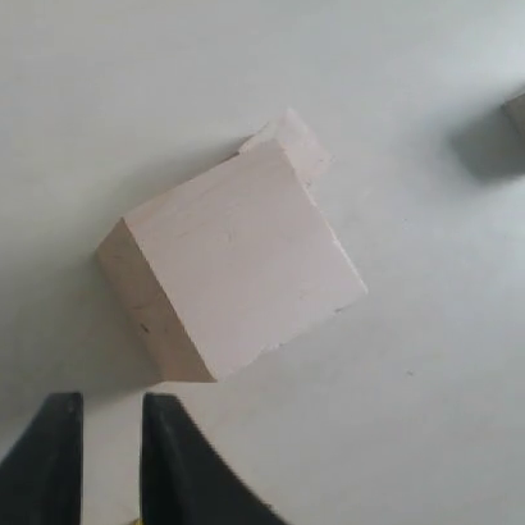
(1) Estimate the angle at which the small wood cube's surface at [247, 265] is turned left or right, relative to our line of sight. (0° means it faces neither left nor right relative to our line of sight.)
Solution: 21° right
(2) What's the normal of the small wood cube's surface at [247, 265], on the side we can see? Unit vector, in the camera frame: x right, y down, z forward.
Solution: x=0.37, y=-0.19, z=-0.91
